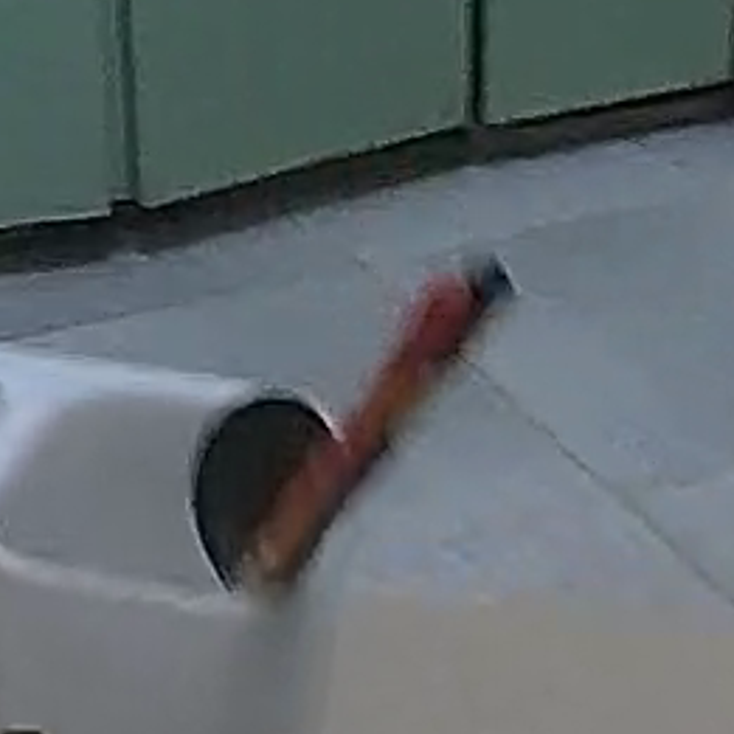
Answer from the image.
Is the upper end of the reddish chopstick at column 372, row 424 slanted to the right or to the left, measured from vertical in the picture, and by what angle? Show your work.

Ends: upper column 490, row 258; lower column 249, row 588
Result: right by 36°

